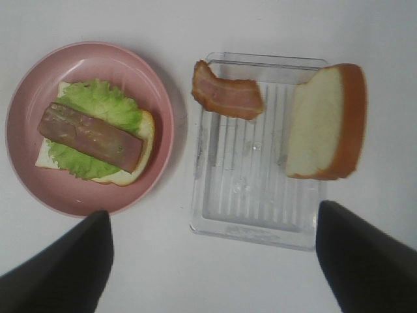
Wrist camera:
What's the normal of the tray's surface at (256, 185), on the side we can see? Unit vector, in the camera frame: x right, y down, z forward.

x=-0.12, y=-0.06, z=-0.99

